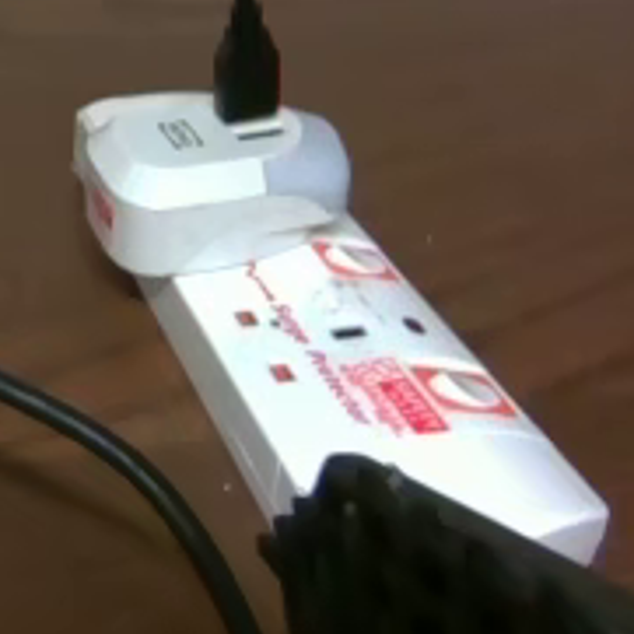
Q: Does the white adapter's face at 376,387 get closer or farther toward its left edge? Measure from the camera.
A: closer
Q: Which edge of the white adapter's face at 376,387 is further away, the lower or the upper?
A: upper
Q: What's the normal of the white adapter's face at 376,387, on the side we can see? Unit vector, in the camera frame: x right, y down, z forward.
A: x=0.11, y=-0.72, z=-0.69
